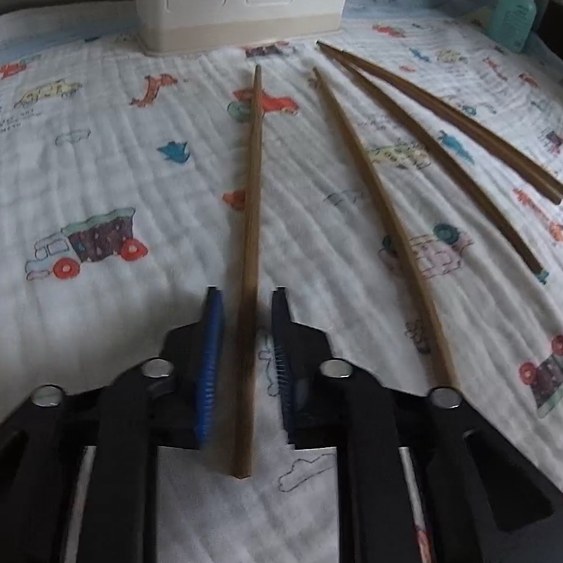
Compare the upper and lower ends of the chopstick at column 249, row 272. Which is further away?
the upper end
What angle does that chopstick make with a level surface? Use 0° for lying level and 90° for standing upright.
1 degree
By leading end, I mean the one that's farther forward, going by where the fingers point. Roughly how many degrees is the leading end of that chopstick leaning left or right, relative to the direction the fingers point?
3 degrees right
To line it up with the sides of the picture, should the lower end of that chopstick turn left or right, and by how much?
turn it 3 degrees right
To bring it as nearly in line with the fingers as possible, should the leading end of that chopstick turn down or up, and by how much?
turn it 35 degrees down
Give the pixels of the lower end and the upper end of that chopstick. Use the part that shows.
column 240, row 478 and column 258, row 64
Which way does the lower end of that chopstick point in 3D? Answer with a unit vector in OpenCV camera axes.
(0.01, 0.88, -0.47)
